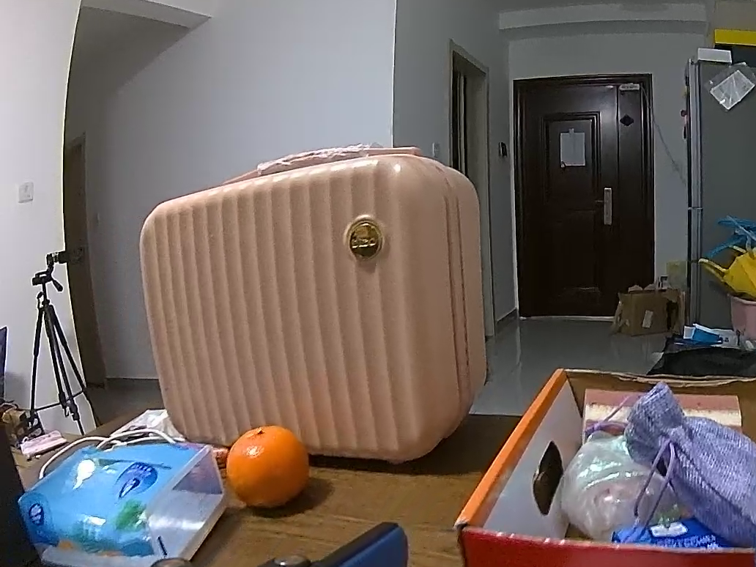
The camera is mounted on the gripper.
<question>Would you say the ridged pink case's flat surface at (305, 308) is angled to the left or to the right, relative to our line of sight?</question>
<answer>Left</answer>
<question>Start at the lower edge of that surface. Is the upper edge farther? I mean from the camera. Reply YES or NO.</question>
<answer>NO</answer>
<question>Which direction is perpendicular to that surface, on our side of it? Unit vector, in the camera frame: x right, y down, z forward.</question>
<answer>x=-0.43, y=0.13, z=-0.89</answer>
